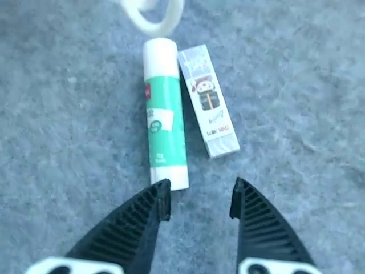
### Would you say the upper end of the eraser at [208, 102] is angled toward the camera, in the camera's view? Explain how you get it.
Ends: upper [191, 47]; lower [224, 155]
Axis, lower to upper (right, down, forward): (-0.27, -0.95, 0.18)
Result: no

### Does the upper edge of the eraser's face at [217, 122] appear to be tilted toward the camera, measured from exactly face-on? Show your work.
Normal (right, down, forward): (-0.08, -0.12, -0.99)
Result: no

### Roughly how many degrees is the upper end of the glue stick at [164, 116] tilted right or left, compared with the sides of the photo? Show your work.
Ends: upper [158, 38]; lower [169, 190]
Result: 4 degrees left

